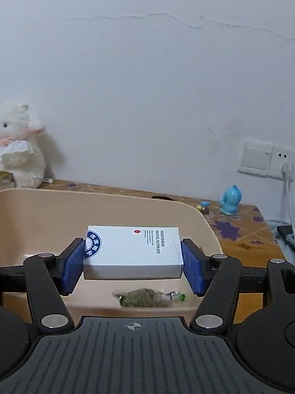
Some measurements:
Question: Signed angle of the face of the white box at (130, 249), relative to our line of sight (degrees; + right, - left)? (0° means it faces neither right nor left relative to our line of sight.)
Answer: 0

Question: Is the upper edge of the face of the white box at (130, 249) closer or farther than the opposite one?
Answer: Farther

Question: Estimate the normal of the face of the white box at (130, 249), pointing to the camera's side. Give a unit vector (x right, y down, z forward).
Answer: [0.05, -0.72, -0.69]

